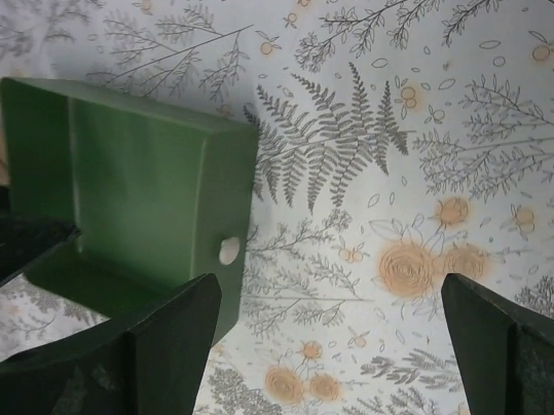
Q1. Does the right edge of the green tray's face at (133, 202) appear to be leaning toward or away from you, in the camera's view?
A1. toward

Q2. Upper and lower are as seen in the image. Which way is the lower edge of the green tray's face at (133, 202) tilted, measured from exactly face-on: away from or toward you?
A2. away

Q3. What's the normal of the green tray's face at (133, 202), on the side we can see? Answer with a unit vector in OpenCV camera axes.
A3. x=-0.47, y=0.25, z=-0.85

